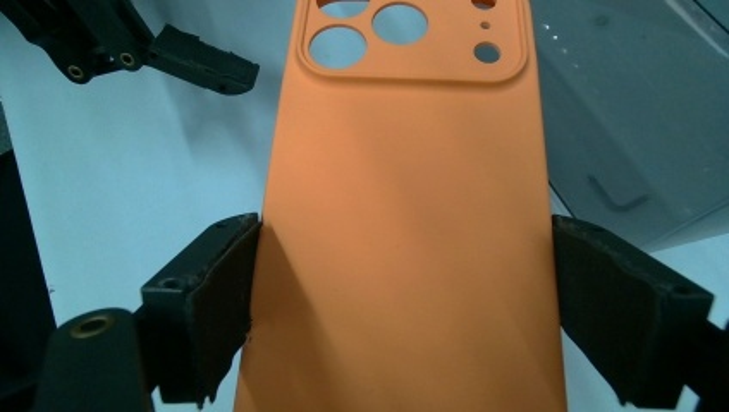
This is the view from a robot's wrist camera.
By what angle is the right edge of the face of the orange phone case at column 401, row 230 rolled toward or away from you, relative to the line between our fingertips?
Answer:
3° toward
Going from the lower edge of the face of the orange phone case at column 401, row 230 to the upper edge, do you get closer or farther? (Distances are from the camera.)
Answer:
farther
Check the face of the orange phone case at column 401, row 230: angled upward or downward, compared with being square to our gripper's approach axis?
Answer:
up
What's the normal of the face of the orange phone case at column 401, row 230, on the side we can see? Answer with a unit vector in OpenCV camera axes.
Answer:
(-0.04, -0.25, -0.97)
